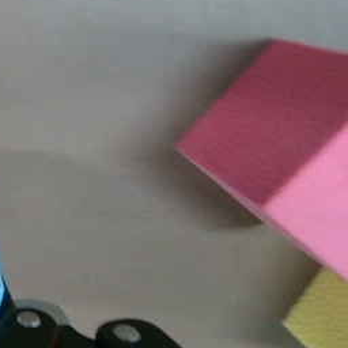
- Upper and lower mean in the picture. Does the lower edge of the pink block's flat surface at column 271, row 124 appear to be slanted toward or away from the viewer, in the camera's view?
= Toward the viewer
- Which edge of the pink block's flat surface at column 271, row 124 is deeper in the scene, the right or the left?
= The left edge
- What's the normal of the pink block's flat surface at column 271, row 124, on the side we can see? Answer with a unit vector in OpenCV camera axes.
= x=-0.60, y=-0.51, z=-0.62
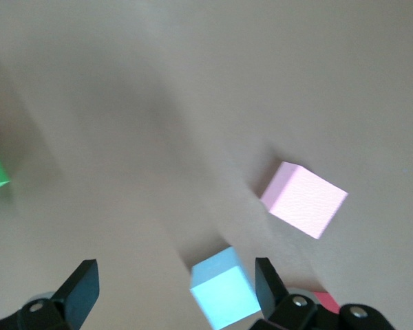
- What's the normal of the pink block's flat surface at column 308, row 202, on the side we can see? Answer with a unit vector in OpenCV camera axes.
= x=-0.06, y=0.08, z=-1.00
